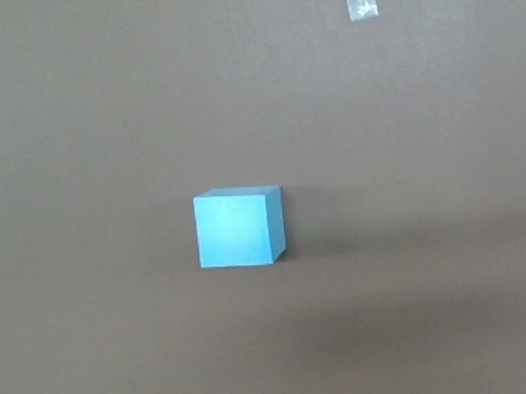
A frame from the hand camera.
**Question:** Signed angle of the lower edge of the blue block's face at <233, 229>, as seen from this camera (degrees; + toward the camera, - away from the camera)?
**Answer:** -11

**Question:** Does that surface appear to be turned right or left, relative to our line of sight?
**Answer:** Left.

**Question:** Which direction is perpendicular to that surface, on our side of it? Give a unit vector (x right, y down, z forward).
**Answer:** (-0.24, 0.13, -0.96)

